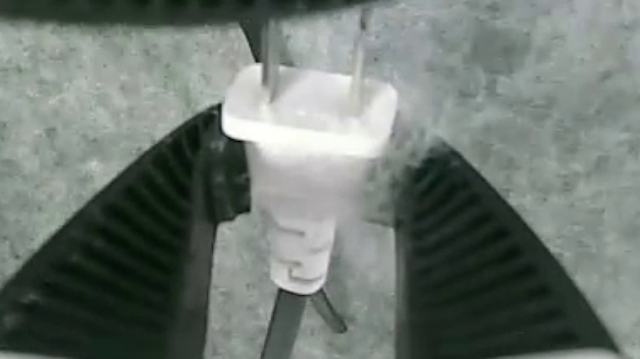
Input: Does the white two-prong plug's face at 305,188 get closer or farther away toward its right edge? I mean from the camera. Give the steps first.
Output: Normal (right, down, forward): x=-0.19, y=0.73, z=-0.65
Result: closer
